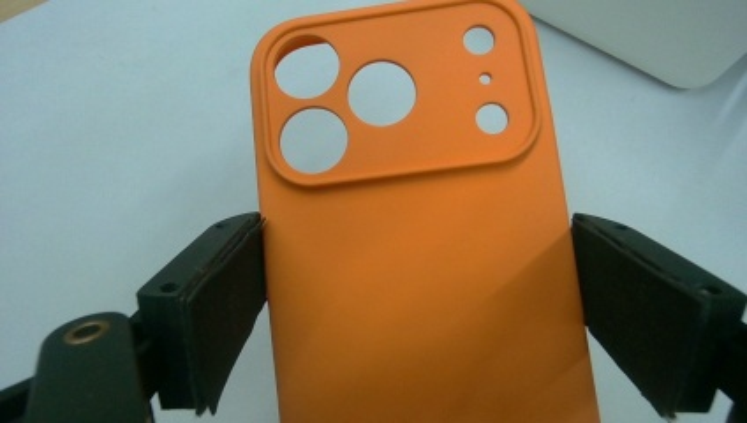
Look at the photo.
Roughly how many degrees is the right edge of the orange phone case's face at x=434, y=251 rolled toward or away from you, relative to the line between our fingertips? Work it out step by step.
Normal (right, down, forward): (-0.07, -0.01, -1.00)
Line between the fingertips: (1.00, 0.00, 0.00)
Result: toward me by 4°
